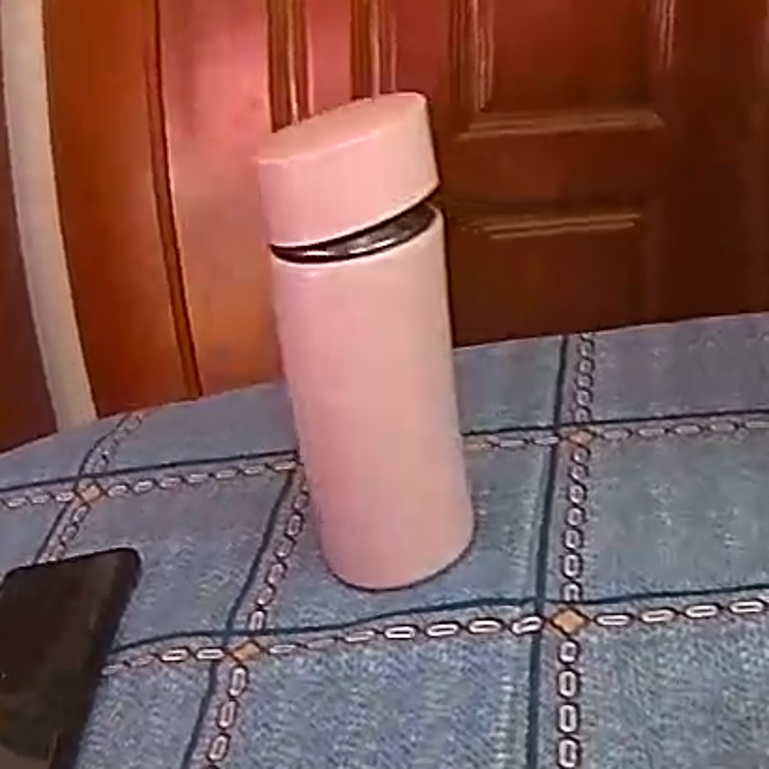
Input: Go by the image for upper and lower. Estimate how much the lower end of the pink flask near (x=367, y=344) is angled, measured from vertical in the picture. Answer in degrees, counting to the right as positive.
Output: 7
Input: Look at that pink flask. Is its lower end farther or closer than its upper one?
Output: farther
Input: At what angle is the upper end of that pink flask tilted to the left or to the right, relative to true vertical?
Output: right by 2°
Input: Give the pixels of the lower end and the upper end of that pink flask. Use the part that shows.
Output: (x=407, y=585) and (x=350, y=101)
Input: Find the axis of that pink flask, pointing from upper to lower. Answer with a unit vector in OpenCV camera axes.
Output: x=0.15, y=0.89, z=0.43
